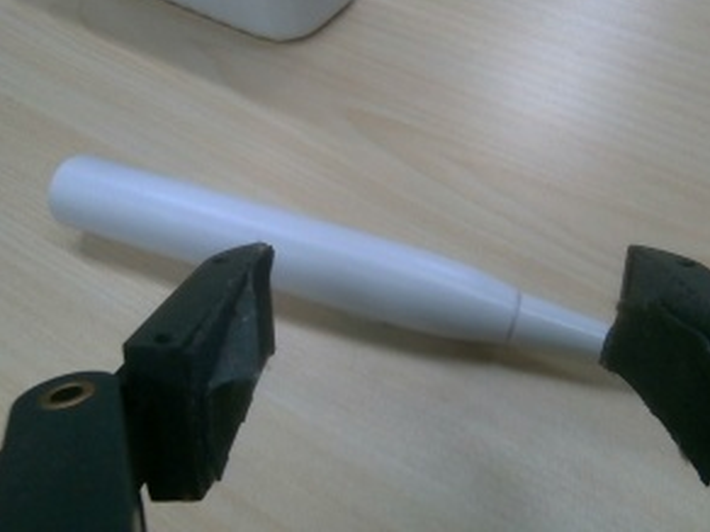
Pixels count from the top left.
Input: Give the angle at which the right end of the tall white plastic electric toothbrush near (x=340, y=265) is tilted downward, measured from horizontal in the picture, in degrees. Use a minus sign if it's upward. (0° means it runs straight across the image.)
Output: 17
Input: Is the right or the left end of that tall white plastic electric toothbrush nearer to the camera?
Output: right
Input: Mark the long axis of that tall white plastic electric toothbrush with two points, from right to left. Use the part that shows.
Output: (x=603, y=345) and (x=53, y=177)
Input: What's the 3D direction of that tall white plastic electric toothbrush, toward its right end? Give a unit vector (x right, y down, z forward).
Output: (0.94, 0.29, -0.20)
